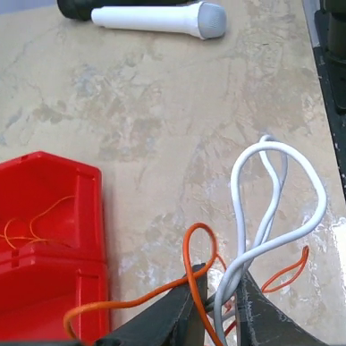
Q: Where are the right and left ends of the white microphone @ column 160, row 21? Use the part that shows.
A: column 225, row 24 and column 91, row 18
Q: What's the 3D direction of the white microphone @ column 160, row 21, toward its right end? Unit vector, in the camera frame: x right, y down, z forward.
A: (0.82, 0.19, -0.54)
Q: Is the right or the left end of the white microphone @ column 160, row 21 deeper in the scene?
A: Left.
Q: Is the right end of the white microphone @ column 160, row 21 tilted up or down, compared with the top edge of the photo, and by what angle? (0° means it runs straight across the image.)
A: 3 degrees down.
